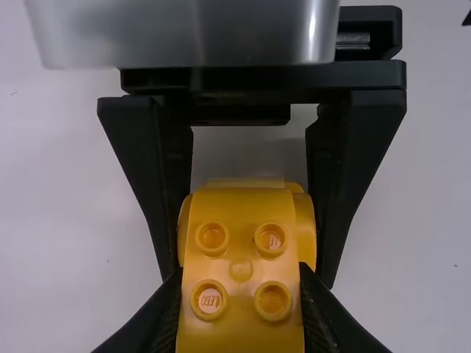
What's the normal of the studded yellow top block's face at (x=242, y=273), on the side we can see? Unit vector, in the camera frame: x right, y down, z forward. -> x=-0.03, y=-0.42, z=-0.90
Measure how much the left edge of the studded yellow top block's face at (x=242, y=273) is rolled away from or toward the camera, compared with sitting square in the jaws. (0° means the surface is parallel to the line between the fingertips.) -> 1° away
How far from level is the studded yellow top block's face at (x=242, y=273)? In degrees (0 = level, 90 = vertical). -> 4°
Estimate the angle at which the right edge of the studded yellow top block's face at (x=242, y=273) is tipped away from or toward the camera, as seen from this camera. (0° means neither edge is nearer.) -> 0°
